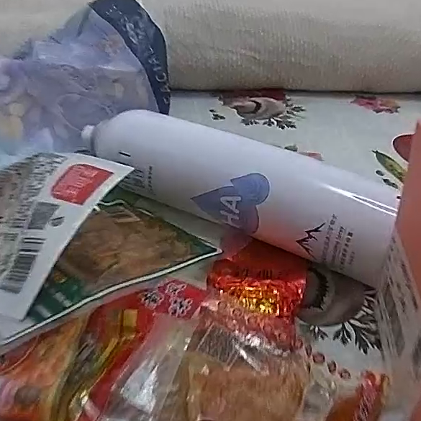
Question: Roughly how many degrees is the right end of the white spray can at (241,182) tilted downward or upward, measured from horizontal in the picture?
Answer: Downward by 21 degrees

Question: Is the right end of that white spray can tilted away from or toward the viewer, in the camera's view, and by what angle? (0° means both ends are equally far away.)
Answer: Toward the viewer by 24 degrees

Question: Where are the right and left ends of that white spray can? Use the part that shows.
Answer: (392,246) and (85,128)

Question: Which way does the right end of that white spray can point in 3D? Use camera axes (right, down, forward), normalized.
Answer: [0.85, 0.34, -0.40]

